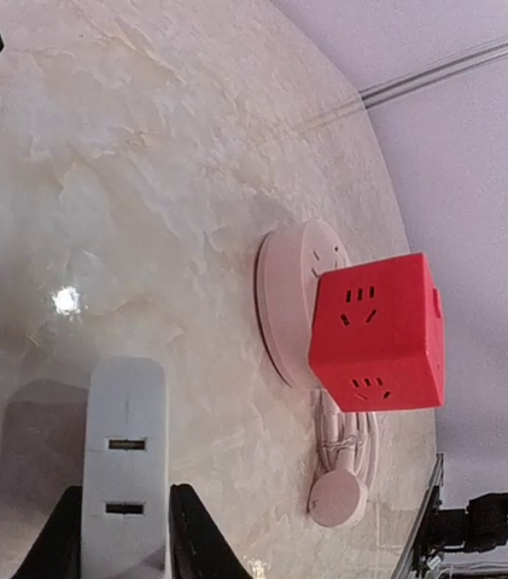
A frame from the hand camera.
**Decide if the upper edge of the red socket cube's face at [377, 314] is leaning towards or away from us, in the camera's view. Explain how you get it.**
Normal (right, down, forward): x=-0.51, y=-0.55, z=-0.66
Result: Away from us

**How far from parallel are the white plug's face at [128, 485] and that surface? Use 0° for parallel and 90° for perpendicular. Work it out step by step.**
Normal (right, down, forward): x=0.34, y=-0.46, z=-0.82
Other normal: x=-0.51, y=-0.55, z=-0.66
Result: 52°

